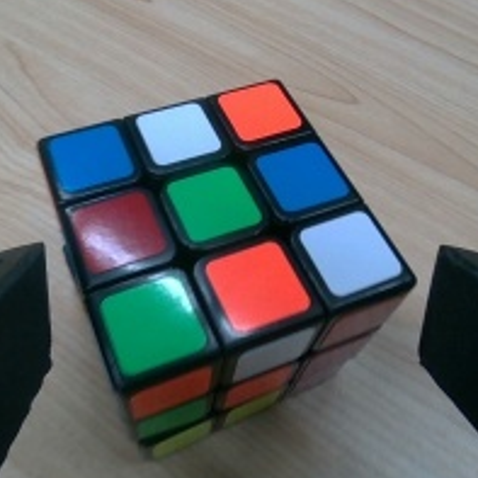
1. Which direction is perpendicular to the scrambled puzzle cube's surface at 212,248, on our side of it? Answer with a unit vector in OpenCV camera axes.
x=0.13, y=-0.53, z=-0.84
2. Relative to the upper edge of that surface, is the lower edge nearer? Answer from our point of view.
yes
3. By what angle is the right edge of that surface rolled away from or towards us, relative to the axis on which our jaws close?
2° away
